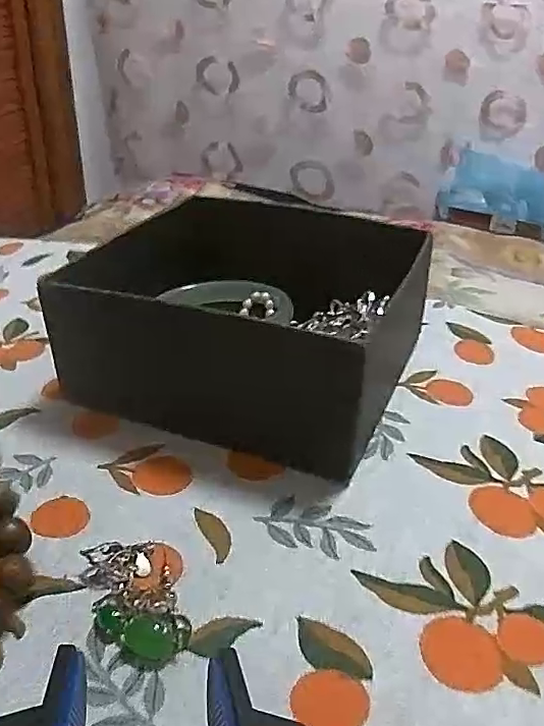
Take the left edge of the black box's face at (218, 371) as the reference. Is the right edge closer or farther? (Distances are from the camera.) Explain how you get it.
Normal (right, down, forward): (-0.39, 0.48, -0.79)
Result: closer
